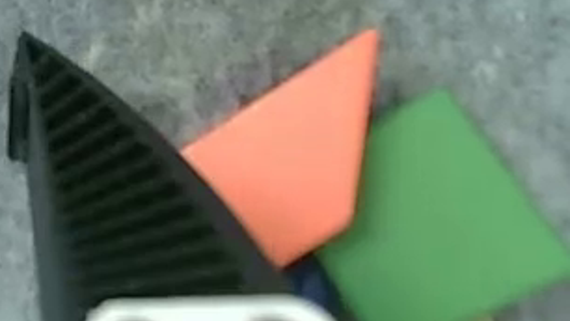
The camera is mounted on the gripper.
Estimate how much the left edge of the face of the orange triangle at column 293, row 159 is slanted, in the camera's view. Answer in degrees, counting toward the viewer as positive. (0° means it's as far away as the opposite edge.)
-4
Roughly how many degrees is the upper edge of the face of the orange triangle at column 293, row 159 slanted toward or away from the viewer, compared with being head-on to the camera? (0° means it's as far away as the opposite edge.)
7 degrees away
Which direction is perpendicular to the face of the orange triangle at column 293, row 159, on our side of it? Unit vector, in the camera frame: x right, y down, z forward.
[-0.09, -0.12, -0.99]
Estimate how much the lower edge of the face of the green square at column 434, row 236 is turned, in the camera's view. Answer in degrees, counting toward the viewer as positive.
3
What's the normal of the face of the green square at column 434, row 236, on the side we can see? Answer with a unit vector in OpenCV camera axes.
[0.01, -0.12, -0.99]
